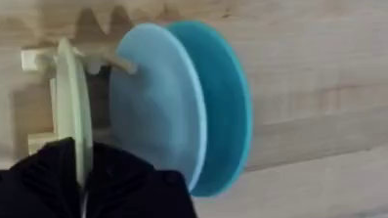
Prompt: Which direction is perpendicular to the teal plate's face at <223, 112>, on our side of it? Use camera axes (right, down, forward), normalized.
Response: x=-0.70, y=0.13, z=-0.70

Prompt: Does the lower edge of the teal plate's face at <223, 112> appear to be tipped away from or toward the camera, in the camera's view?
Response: away from the camera

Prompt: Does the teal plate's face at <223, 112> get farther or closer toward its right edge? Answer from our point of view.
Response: closer

